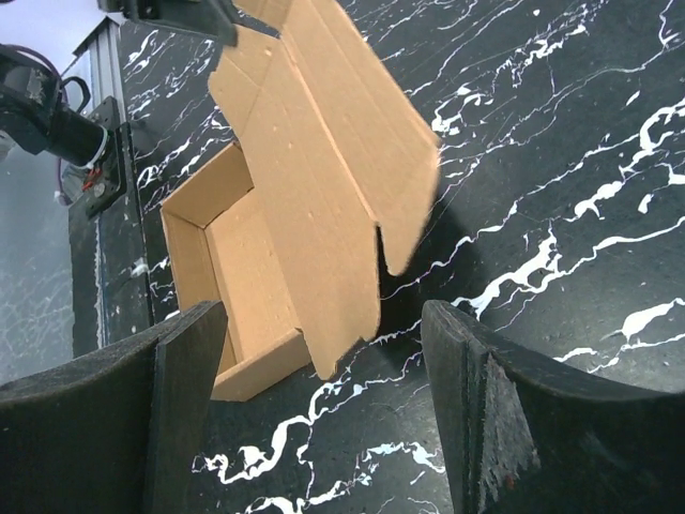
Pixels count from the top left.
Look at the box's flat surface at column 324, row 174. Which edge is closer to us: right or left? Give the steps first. Normal (right, down, forward): (-0.86, 0.01, -0.51)
Result: right
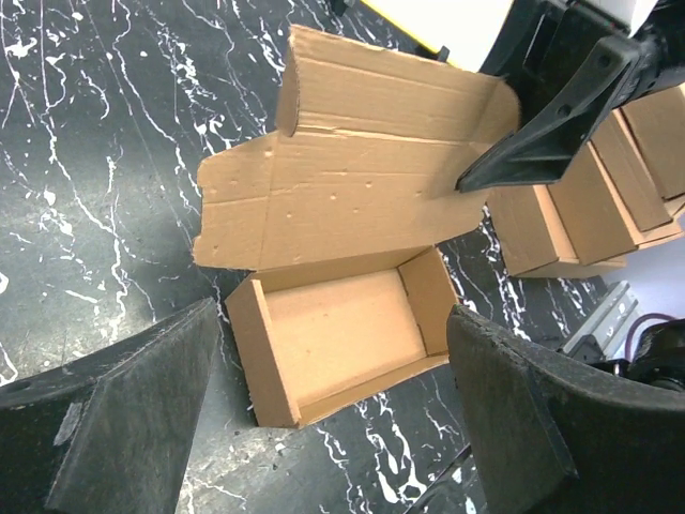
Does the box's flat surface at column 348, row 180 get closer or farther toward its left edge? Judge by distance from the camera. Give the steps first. Normal (right, down, forward): (0.53, 0.62, -0.58)
Result: closer
